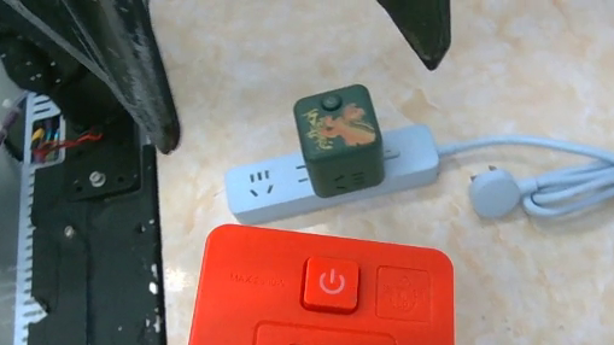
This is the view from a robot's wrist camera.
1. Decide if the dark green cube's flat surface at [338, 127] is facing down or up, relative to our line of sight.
Up.
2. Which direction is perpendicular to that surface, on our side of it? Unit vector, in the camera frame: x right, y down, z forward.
[-0.18, -0.51, -0.84]
